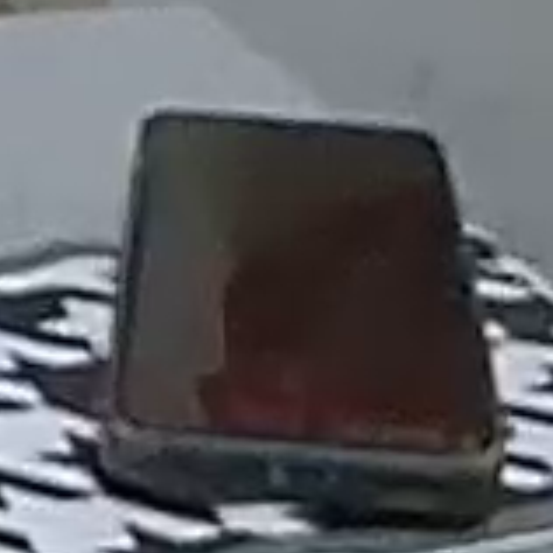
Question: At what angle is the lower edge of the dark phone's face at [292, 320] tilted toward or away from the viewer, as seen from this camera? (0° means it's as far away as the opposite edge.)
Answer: 63 degrees toward.

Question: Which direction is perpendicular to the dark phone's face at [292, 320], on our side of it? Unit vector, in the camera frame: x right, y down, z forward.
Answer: x=0.09, y=-0.90, z=-0.43

